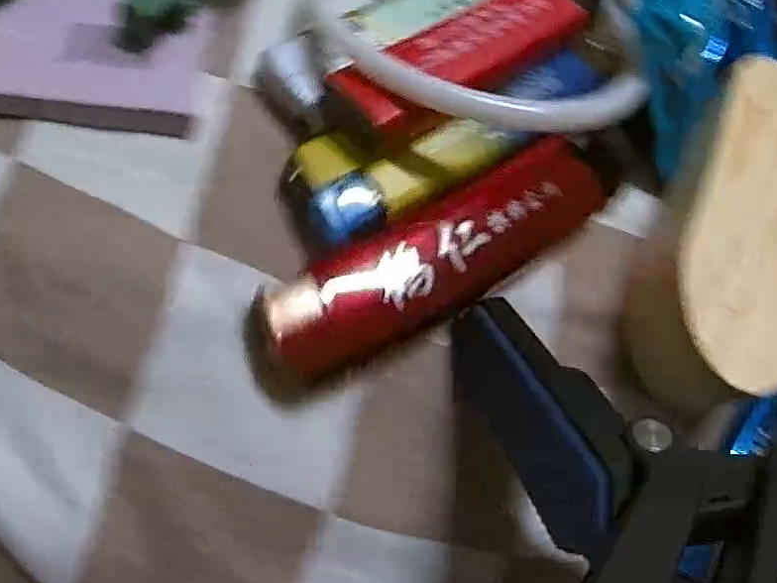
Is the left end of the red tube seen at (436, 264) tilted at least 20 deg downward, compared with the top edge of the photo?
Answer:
Yes.
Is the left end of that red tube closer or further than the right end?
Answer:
Closer.
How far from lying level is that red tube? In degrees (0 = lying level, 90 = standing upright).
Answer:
1 deg.
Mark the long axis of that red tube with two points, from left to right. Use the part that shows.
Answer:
(268, 351) and (595, 163)
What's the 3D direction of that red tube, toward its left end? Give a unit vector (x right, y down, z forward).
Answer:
(-0.83, 0.44, -0.33)
